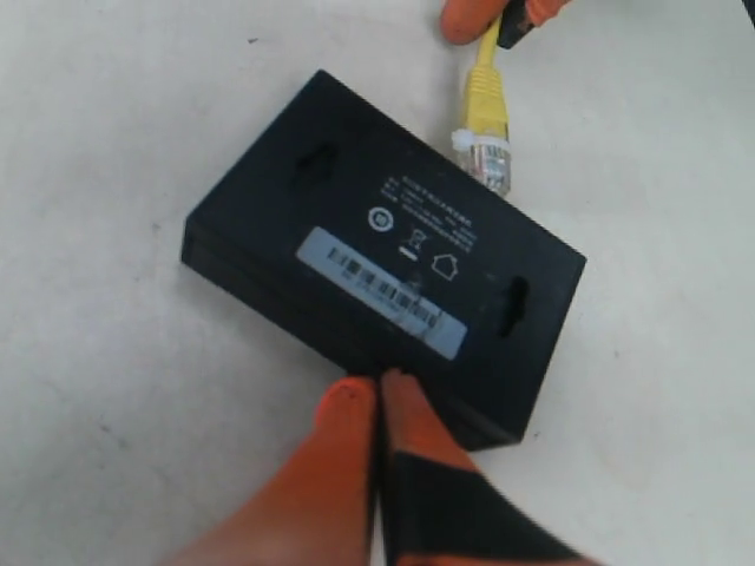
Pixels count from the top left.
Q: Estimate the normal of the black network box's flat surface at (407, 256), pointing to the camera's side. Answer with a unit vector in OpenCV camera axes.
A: [0.34, -0.33, -0.88]
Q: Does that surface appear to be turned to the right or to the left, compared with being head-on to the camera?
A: To the right
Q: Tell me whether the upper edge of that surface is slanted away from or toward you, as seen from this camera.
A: Away from me
